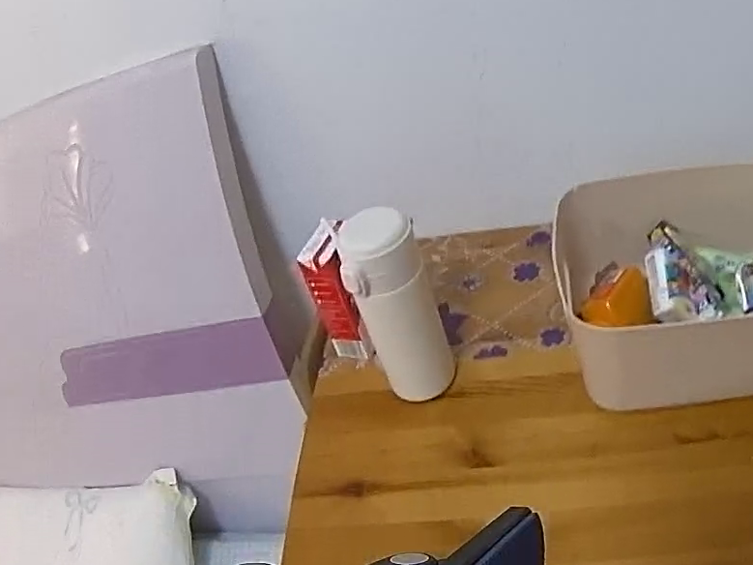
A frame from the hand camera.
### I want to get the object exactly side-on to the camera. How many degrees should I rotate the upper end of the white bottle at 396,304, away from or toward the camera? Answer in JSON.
{"turn": "away", "degrees": 27}

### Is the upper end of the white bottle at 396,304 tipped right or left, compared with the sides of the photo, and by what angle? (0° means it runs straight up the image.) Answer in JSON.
{"direction": "left", "degrees": 19}

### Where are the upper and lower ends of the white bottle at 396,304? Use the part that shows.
366,209 and 430,399

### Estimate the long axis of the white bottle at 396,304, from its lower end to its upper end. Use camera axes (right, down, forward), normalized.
(-0.31, -0.86, -0.42)

